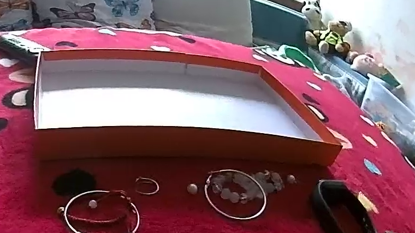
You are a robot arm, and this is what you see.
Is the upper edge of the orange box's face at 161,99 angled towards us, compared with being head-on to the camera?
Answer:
no
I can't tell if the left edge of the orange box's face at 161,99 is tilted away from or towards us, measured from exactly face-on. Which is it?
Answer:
towards
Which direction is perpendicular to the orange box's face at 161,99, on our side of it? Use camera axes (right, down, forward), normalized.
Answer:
[0.26, -0.85, -0.46]
